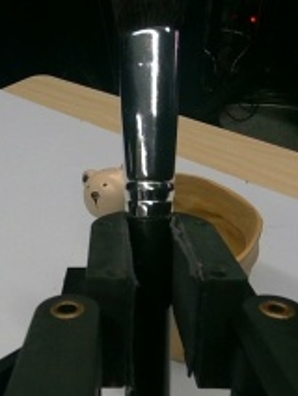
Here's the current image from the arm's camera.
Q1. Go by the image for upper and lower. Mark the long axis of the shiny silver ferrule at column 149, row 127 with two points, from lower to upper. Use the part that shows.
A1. column 150, row 216 and column 149, row 28

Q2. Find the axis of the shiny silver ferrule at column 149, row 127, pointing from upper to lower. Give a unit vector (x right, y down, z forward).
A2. x=0.01, y=0.98, z=0.17

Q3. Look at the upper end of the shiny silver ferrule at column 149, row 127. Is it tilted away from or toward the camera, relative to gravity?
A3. Away.

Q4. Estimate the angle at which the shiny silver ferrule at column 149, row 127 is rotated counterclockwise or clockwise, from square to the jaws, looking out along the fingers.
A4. Counterclockwise by 2 degrees.

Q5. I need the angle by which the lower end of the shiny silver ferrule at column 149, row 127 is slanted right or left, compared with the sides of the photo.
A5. 0 degrees.

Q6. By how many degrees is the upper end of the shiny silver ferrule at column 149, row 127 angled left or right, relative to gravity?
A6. Right by 1 degree.

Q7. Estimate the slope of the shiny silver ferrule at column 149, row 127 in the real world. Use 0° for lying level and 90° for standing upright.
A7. 62 degrees.

